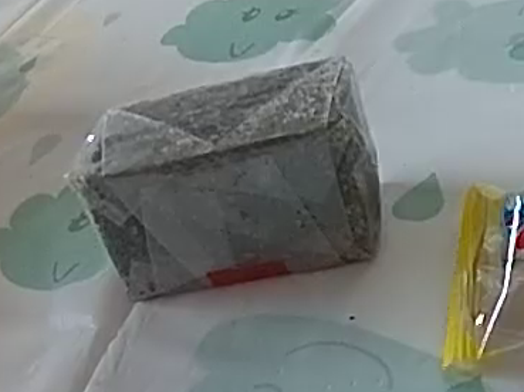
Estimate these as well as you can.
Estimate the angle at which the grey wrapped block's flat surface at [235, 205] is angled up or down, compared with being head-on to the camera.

40 deg down

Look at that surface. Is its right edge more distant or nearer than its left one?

nearer

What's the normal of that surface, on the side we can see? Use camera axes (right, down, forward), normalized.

(-0.15, 0.62, -0.77)

